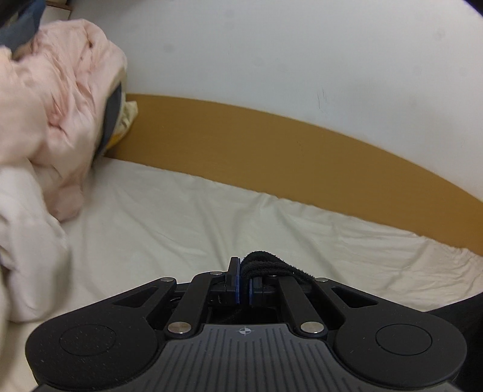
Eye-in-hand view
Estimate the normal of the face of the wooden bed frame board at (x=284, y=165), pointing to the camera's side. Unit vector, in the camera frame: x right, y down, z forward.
x=-0.19, y=0.23, z=-0.96
